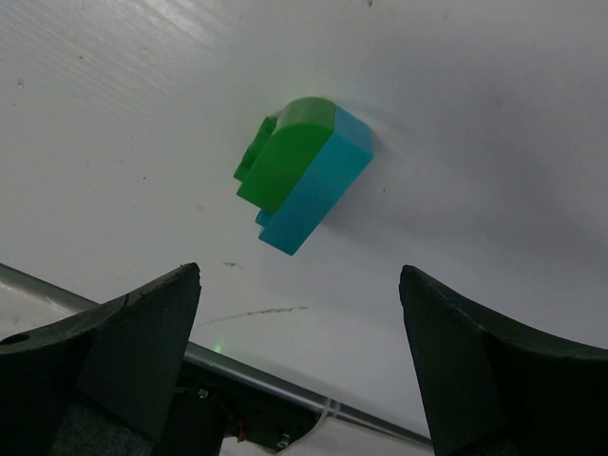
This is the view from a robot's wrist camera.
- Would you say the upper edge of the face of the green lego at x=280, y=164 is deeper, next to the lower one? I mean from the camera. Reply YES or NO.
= NO
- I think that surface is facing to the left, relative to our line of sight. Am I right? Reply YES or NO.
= YES
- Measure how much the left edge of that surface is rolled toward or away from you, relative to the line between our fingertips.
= 6 degrees away from me
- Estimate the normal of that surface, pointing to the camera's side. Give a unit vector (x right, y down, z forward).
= [-0.13, 0.56, -0.82]
